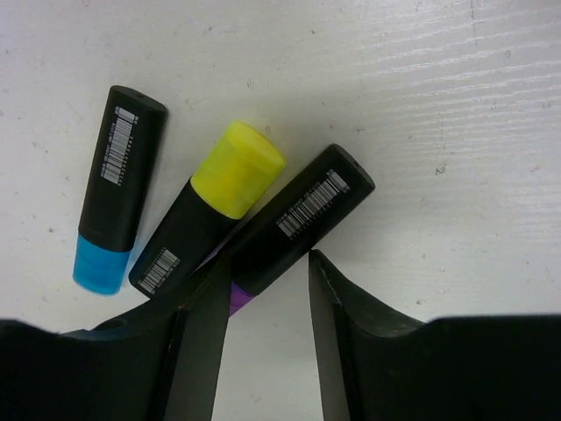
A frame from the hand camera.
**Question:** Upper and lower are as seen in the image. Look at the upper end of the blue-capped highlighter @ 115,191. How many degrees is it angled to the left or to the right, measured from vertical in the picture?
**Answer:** To the right by 12 degrees

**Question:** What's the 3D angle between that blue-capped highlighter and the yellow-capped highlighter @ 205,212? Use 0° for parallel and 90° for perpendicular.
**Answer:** 16 degrees

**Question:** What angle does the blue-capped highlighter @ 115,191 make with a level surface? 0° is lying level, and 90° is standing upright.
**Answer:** 2 degrees

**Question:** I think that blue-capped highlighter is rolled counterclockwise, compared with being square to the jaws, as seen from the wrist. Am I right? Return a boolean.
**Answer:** False

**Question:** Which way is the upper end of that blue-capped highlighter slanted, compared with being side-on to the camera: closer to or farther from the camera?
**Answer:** Closer to the camera

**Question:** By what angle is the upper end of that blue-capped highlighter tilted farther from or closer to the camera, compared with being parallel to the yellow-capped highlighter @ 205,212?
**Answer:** Farther from the camera by 9 degrees

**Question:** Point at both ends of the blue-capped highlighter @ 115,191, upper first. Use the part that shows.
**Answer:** 138,91 and 93,293

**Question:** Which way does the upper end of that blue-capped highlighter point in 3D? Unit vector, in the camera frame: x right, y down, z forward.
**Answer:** x=0.40, y=-0.81, z=-0.44

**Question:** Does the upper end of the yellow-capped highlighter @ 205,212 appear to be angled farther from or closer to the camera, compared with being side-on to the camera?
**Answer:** Closer to the camera

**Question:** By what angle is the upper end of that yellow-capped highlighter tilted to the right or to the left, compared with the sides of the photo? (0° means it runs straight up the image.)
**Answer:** To the right by 39 degrees

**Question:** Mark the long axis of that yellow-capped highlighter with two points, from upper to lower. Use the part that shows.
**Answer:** 265,137 and 141,291

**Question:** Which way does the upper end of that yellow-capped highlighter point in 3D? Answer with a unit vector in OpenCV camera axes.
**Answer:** x=0.61, y=-0.63, z=-0.47

